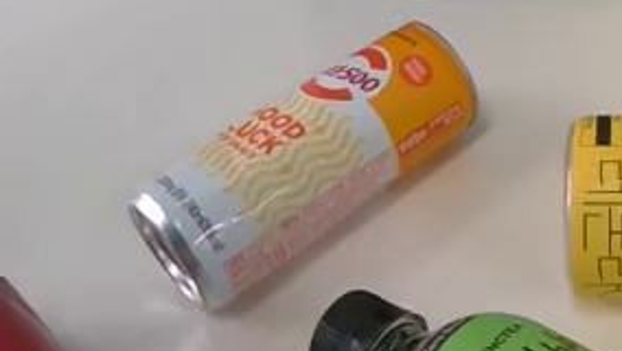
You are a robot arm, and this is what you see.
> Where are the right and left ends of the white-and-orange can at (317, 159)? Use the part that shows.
(460, 61) and (162, 265)
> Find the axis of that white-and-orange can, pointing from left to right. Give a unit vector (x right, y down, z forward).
(0.78, -0.55, 0.30)
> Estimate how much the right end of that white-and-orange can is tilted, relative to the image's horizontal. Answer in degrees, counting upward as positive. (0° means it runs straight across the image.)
34
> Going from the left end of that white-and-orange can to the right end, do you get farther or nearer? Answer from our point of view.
Farther.
